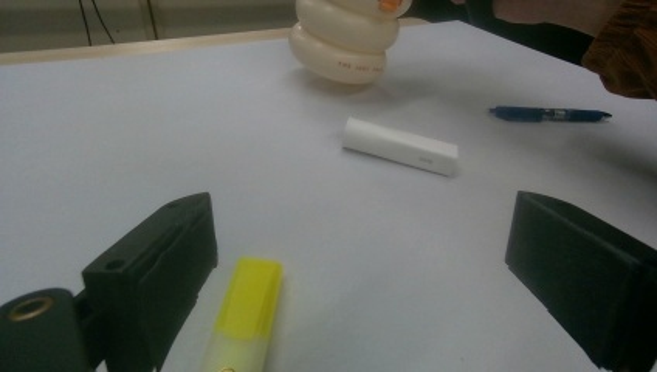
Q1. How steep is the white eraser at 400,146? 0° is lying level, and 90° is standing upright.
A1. 2 degrees

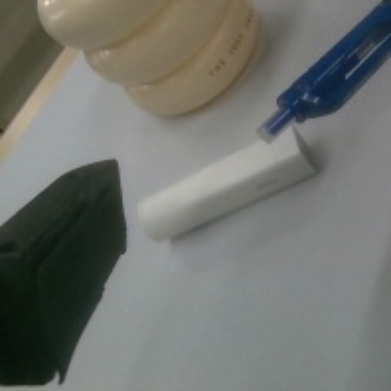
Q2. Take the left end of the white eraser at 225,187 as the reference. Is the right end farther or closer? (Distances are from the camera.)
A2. Closer

